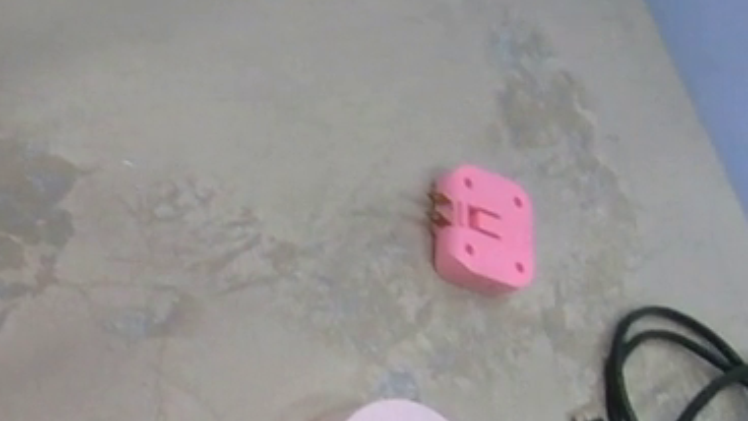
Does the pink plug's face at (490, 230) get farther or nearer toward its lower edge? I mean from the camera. nearer
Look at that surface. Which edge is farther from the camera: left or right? right
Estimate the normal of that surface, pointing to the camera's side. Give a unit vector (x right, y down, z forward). [0.67, -0.38, -0.64]
